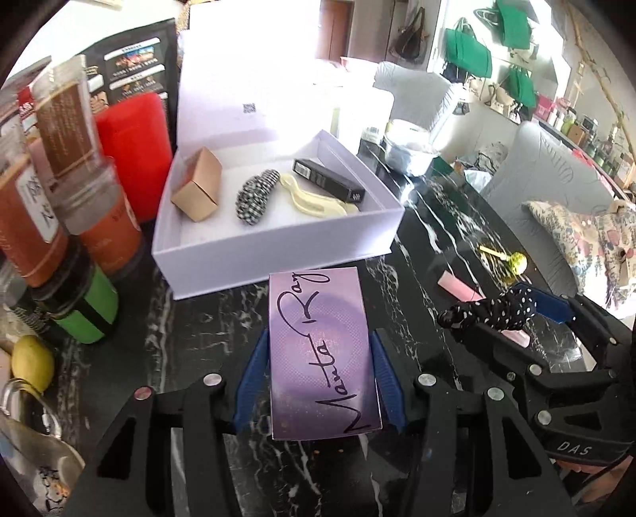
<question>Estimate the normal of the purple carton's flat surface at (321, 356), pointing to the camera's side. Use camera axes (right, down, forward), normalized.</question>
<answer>x=0.04, y=-0.55, z=-0.84</answer>
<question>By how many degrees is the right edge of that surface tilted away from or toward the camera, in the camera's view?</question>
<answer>3° away</answer>
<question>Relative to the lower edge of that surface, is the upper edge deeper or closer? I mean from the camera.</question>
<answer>deeper</answer>
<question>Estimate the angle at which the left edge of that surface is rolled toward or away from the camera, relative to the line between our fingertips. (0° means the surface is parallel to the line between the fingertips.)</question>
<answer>1° toward</answer>
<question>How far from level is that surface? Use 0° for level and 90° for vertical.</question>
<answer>9°</answer>
